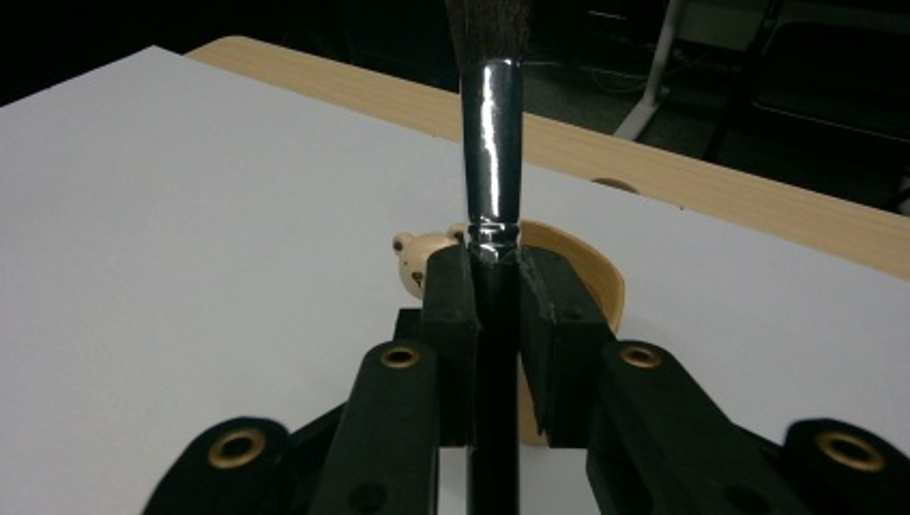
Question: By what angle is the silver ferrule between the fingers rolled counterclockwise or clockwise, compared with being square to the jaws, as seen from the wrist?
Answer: counterclockwise by 2 degrees

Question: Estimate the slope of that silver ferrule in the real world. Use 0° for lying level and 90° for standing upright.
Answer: 47 degrees

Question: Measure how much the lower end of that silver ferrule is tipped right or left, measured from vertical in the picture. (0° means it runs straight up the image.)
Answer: right by 1 degree

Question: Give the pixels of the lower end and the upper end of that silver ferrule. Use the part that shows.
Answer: (495,262) and (491,61)

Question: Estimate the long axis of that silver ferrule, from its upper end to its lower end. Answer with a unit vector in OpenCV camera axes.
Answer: [0.03, 1.00, 0.08]

